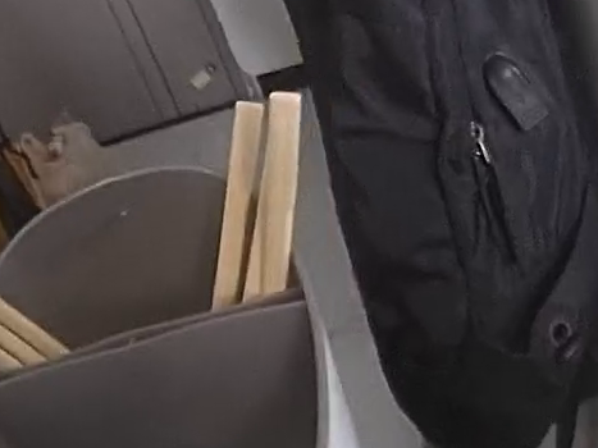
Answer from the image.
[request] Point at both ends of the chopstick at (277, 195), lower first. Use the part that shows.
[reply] (268, 300) and (283, 90)
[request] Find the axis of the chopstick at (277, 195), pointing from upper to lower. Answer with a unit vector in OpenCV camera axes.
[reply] (-0.10, 0.90, 0.42)
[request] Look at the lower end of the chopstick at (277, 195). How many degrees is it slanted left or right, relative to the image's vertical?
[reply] 4° left
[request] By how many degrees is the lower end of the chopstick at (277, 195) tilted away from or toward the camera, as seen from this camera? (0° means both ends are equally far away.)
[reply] 24° away
